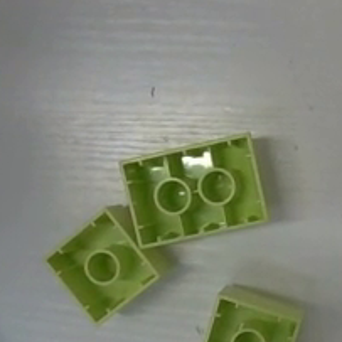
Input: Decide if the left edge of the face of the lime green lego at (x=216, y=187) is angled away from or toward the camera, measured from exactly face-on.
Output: Away from the camera.
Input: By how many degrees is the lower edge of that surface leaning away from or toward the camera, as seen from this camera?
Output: Away from the camera by 5 degrees.
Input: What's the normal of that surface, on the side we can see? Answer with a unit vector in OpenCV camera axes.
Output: x=-0.22, y=0.07, z=-0.97
